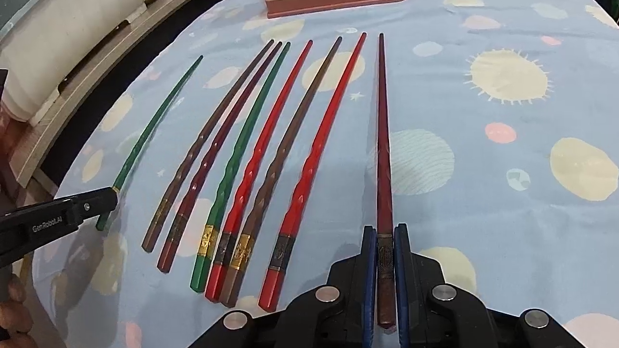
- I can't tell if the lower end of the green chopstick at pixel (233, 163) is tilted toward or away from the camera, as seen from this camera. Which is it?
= Toward.
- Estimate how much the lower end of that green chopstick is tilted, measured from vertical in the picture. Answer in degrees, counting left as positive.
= 20
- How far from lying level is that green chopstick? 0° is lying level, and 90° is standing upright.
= 0°.
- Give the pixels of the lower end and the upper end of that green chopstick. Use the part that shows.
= (196, 291) and (289, 42)
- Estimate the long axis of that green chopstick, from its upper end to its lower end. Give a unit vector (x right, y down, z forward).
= x=-0.17, y=0.82, z=-0.55
